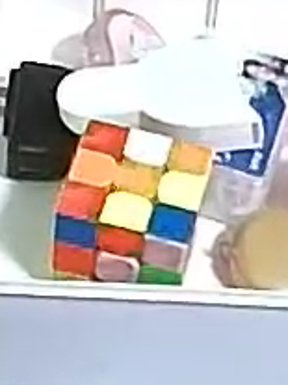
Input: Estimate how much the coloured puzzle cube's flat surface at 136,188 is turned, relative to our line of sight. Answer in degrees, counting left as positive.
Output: -7
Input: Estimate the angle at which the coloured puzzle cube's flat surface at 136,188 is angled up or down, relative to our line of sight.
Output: Up by 42°
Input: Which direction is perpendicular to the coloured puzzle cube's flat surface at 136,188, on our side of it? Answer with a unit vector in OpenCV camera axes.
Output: [0.09, -0.66, -0.75]
